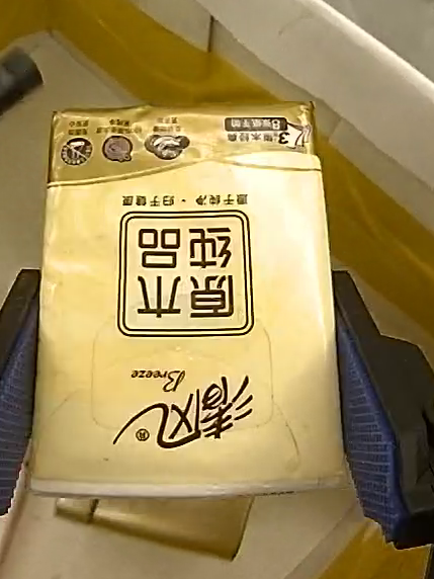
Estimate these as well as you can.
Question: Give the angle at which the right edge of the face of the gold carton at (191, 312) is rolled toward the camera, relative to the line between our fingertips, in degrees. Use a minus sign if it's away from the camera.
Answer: 4

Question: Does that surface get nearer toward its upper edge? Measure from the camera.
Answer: No

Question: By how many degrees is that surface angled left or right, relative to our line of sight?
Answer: 3 degrees left

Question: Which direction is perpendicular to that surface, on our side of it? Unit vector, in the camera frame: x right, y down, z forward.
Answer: [-0.01, -0.24, -0.97]

